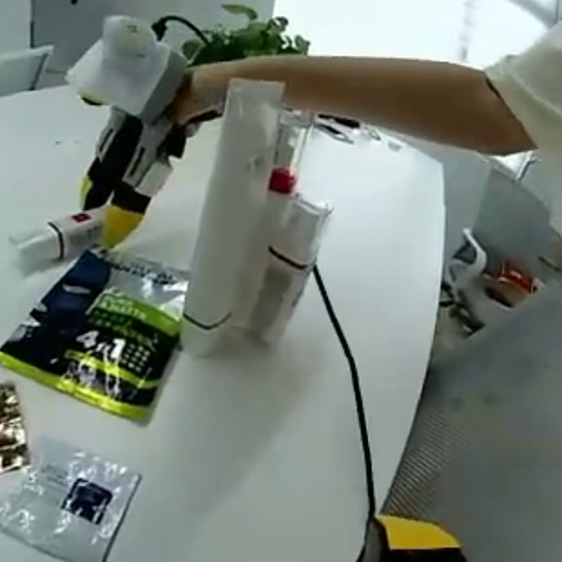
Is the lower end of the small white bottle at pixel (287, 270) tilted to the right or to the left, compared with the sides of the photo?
Left.

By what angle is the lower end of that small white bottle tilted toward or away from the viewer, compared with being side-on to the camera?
28° away.

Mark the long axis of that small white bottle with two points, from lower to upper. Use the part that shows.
(261, 340) and (310, 200)

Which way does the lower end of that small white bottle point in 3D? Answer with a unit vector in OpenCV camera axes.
[-0.31, 0.82, 0.48]

